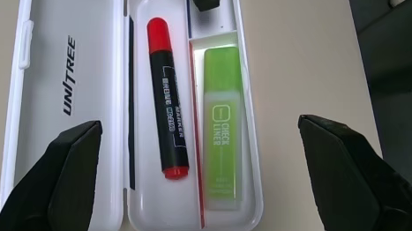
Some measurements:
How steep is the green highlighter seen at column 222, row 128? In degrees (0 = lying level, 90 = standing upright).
0°
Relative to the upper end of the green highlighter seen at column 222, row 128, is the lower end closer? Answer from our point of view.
yes
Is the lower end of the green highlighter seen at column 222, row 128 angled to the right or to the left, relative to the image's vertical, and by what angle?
0°
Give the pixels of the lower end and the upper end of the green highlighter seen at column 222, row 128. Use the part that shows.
column 222, row 210 and column 222, row 47
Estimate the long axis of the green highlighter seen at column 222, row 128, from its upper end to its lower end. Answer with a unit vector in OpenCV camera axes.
x=-0.01, y=0.95, z=-0.31
